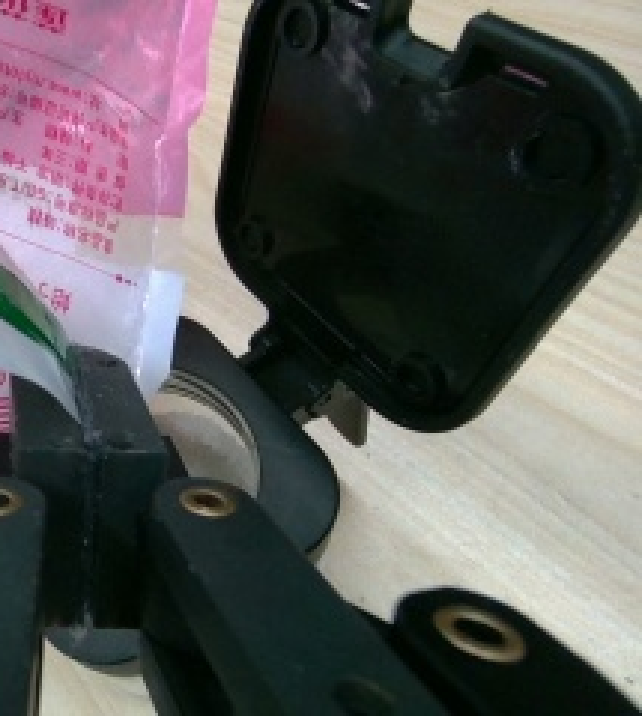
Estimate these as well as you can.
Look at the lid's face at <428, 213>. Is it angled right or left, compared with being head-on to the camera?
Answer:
Left
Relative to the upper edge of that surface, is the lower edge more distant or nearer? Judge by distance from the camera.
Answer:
More distant
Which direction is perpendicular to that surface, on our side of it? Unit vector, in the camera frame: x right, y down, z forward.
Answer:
(-0.75, 0.39, -0.54)
